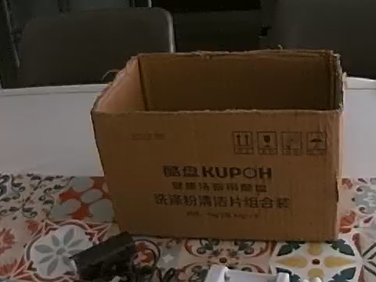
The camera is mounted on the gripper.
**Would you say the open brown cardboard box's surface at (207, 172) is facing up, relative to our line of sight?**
no

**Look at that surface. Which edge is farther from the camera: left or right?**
left

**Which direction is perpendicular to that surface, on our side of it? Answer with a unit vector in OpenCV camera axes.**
(-0.24, 0.54, -0.81)

